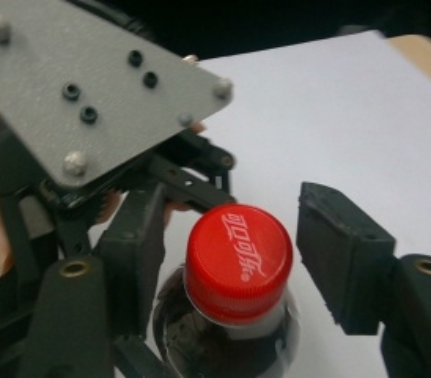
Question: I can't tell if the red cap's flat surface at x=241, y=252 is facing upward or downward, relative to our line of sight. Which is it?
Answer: upward

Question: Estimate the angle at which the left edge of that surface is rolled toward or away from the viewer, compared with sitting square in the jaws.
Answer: 1° toward the viewer

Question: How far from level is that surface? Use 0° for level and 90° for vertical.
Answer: 5°

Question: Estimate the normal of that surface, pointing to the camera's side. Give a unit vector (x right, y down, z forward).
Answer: x=0.05, y=-0.66, z=-0.75

